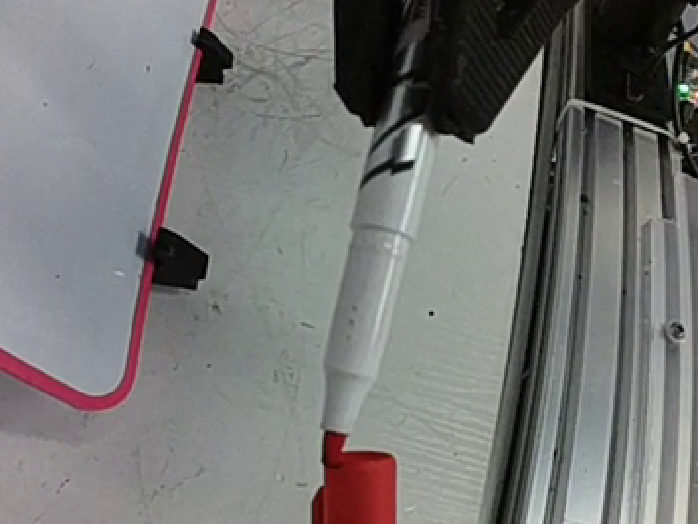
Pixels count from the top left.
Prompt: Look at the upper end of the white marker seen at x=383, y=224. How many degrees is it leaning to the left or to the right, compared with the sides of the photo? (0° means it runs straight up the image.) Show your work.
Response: Ends: upper x=423, y=14; lower x=341, y=434
Result: right by 11 degrees

